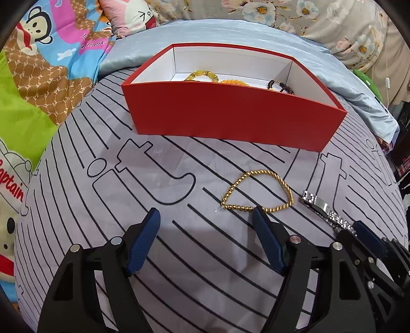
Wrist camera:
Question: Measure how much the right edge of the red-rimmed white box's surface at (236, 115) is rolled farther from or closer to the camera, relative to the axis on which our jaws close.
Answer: closer to the camera by 6°

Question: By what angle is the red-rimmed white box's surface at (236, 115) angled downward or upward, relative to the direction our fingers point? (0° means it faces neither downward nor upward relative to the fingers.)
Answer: downward by 42°

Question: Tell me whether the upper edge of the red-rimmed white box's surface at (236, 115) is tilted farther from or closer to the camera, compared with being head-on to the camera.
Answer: closer to the camera

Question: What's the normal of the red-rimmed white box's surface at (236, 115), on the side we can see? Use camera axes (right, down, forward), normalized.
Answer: (-0.10, 0.84, -0.54)

